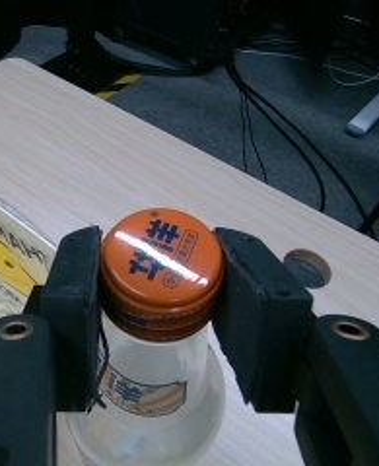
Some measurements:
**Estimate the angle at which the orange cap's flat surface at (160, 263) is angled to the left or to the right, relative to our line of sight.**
7 degrees to the right.

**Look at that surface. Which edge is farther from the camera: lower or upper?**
The upper edge.

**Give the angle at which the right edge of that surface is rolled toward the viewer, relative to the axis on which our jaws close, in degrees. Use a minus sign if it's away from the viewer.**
-1

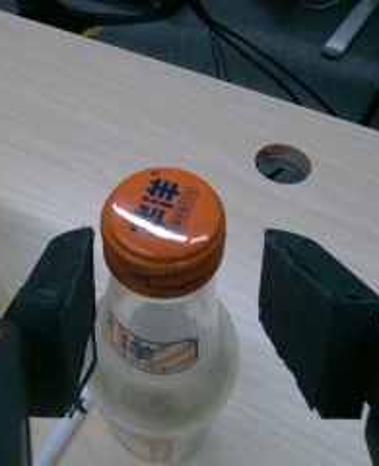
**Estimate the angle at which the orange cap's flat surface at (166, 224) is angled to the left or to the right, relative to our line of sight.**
2 degrees to the right.

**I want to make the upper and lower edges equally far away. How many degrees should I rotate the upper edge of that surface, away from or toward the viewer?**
Turn it 35 degrees toward the viewer.

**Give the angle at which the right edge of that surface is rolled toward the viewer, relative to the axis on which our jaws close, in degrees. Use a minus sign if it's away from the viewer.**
2

